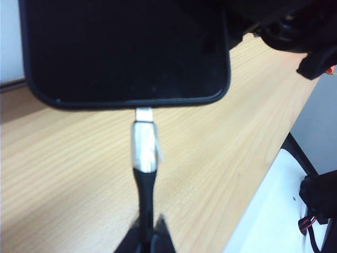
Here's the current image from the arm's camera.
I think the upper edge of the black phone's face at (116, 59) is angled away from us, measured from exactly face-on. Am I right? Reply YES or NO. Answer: YES
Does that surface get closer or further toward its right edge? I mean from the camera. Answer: Further.
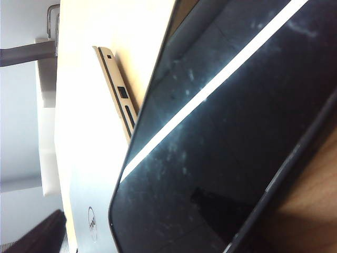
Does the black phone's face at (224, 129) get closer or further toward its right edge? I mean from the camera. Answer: Closer.
